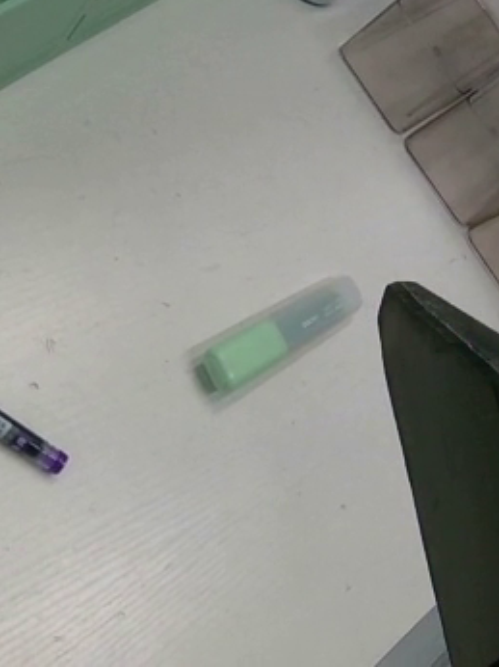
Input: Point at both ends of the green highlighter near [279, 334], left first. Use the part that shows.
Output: [200, 378] and [358, 290]
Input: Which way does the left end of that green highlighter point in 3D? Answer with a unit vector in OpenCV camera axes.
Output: (-0.64, 0.34, -0.68)
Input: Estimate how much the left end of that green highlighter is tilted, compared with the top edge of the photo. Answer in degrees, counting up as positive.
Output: -29
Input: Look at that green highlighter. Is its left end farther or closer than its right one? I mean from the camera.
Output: Closer
